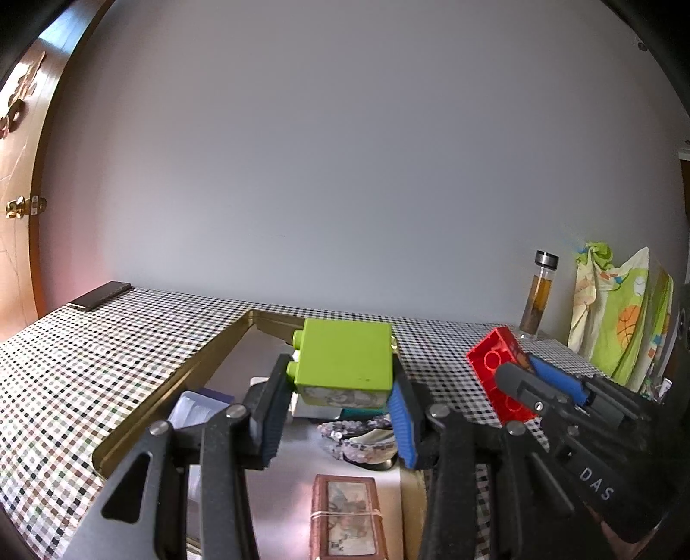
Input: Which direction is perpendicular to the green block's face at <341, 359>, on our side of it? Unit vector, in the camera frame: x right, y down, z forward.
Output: x=0.03, y=-0.63, z=-0.77
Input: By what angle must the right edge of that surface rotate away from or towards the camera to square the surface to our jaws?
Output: 0°
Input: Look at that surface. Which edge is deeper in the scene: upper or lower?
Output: upper
